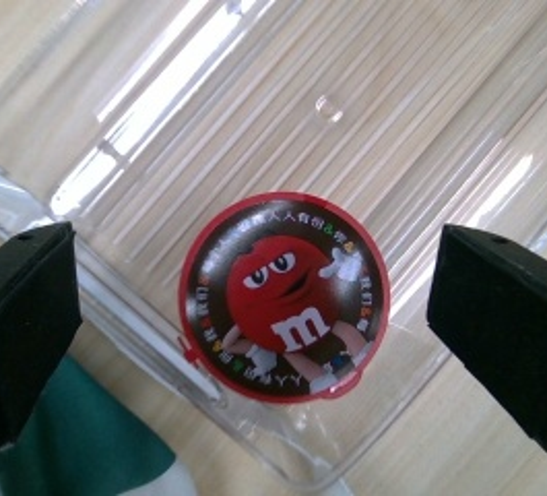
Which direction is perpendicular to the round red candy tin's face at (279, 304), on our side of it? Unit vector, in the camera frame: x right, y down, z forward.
[0.08, -0.09, -0.99]
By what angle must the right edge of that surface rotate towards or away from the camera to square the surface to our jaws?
turn it away from the camera by 2°
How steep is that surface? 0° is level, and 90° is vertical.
3°
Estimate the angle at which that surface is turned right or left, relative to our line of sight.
right by 5°
